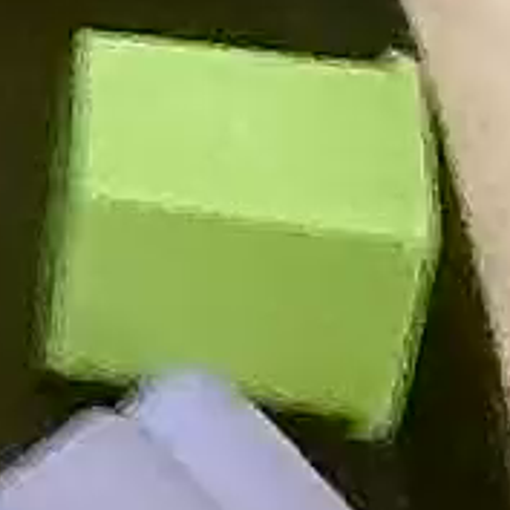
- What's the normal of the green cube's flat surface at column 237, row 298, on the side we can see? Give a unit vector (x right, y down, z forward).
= x=0.05, y=0.38, z=-0.92
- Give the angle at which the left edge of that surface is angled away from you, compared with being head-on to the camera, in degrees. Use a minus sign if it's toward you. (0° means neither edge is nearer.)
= -3
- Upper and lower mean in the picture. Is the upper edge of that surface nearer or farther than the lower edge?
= nearer
